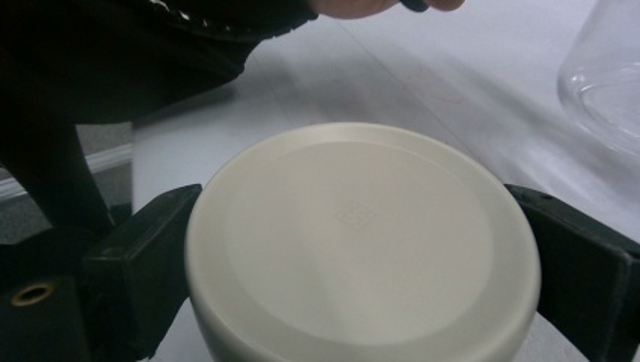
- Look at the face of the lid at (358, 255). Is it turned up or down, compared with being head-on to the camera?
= up
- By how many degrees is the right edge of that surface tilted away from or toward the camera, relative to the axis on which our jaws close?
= 0°
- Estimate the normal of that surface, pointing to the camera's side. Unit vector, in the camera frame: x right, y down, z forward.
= x=0.01, y=-0.68, z=-0.73
